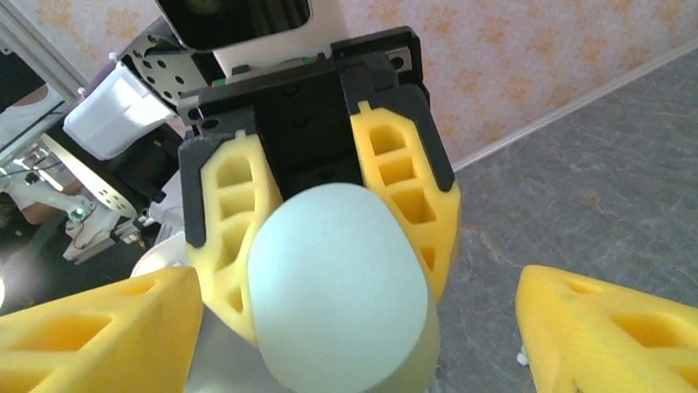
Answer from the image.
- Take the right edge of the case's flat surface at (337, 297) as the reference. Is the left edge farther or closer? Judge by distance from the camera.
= farther
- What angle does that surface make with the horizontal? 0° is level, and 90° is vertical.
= 22°
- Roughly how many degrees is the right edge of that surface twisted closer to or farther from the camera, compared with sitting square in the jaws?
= closer by 10°
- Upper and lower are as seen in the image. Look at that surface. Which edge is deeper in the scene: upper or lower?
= upper
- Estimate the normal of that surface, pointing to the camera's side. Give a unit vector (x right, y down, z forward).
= [-0.20, -0.57, -0.80]
